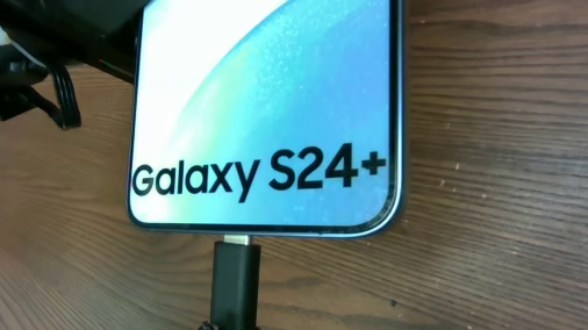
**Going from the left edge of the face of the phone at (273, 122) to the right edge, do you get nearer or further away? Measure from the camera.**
nearer

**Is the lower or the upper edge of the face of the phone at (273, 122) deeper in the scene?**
upper

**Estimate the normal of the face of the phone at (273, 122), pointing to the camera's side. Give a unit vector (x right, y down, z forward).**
x=-0.38, y=-0.22, z=-0.90

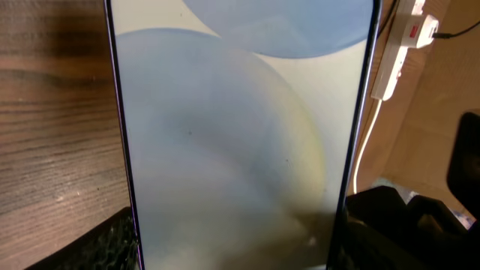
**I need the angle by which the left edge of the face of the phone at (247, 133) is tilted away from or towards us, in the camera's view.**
0°

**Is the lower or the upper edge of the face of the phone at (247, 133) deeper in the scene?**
lower

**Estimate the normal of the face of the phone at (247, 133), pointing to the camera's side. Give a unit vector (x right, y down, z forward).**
x=-0.03, y=0.34, z=-0.94

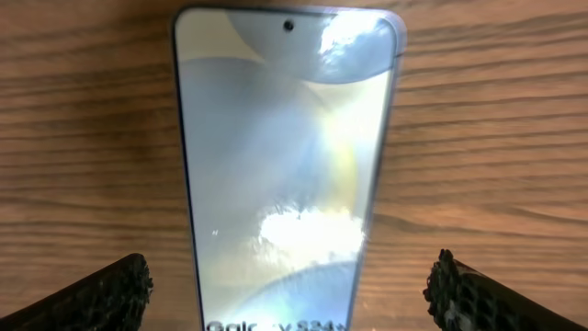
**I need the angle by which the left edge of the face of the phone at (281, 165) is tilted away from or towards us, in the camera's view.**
0°

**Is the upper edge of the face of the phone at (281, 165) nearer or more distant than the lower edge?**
nearer

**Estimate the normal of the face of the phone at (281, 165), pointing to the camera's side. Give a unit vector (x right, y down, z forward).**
x=0.04, y=0.41, z=-0.91

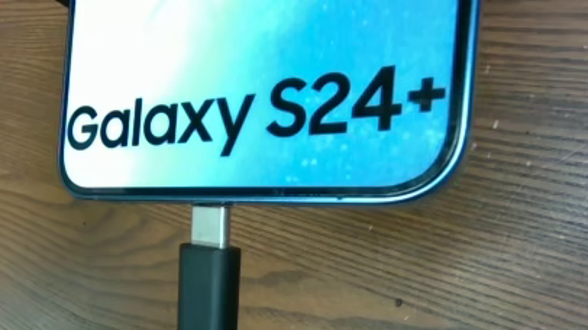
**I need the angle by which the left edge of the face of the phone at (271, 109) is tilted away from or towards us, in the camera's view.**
21° away

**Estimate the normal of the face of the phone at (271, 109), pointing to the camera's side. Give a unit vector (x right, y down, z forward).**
x=-0.30, y=-0.19, z=-0.93

